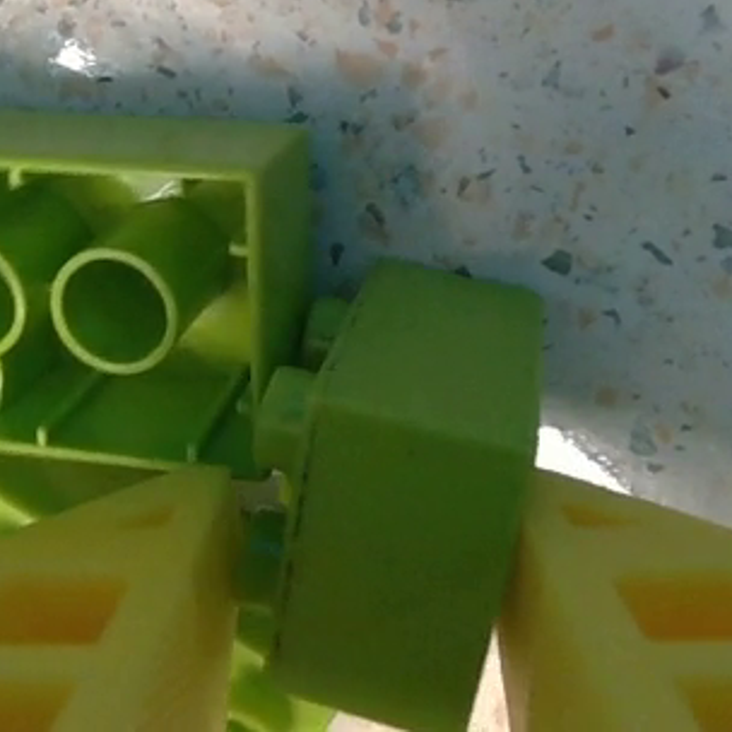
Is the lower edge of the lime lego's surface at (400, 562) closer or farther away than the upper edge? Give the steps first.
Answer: Normal (right, down, forward): (-0.21, 0.43, -0.88)
Result: Farther away.
